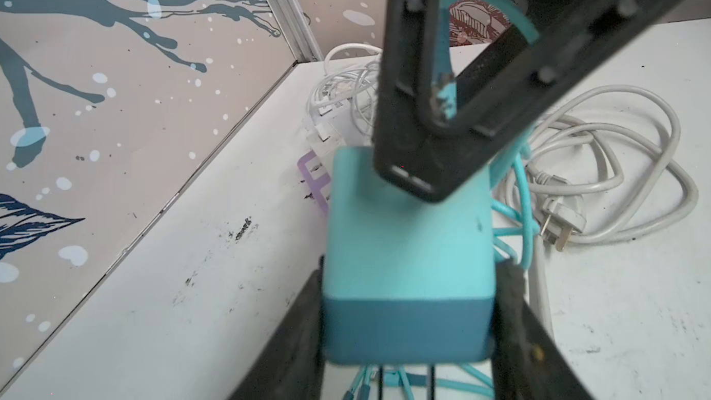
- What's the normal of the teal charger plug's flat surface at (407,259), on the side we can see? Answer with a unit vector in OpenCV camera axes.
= x=-0.10, y=0.02, z=-0.99
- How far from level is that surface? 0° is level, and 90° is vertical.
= 45 degrees
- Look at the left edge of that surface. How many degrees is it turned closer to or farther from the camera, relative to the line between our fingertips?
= closer to the camera by 2 degrees
